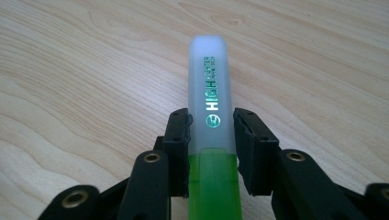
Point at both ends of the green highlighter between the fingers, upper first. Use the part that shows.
[207, 35] and [214, 219]
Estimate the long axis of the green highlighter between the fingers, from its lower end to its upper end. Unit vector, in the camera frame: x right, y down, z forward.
[0.00, -0.88, 0.47]
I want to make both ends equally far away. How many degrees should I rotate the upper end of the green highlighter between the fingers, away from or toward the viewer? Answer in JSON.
{"turn": "toward", "degrees": 29}
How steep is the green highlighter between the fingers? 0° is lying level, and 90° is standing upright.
0°
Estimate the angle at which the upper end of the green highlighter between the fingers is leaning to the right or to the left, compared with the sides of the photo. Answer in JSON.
{"direction": "left", "degrees": 2}
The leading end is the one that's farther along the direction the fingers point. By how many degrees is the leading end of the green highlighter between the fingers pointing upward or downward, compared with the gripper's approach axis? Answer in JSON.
{"direction": "up", "degrees": 44}
